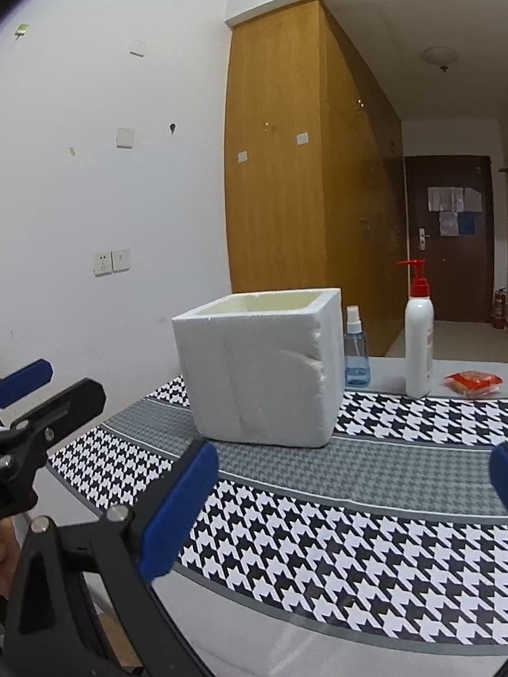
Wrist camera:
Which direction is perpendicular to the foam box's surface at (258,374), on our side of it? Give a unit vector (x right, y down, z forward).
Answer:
[-0.36, 0.29, -0.89]
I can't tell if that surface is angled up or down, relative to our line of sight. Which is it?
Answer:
down
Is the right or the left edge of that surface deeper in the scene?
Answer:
left
